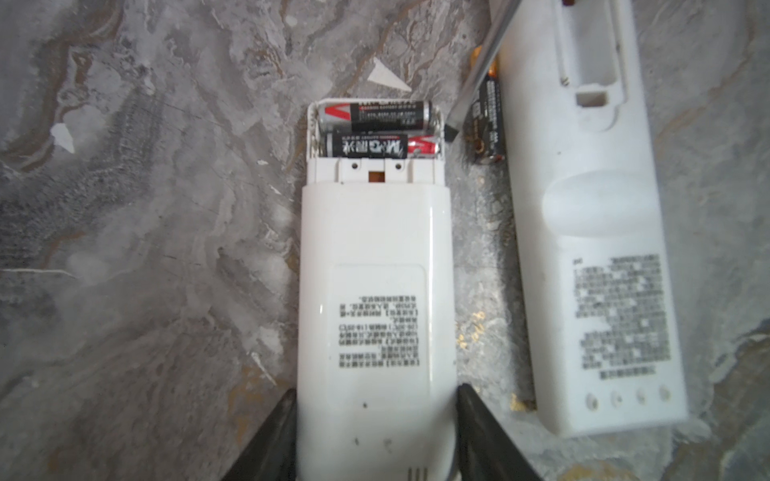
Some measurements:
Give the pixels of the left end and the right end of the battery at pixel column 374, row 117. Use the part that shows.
column 318, row 120 and column 430, row 114
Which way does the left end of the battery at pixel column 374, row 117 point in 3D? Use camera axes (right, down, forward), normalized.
[-1.00, 0.04, -0.03]
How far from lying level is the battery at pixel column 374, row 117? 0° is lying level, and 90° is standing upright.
2 degrees.
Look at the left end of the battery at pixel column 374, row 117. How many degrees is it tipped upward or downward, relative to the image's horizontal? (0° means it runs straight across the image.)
Down by 3 degrees.
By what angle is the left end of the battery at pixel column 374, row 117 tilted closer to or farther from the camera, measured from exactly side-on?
Closer by 1 degree.
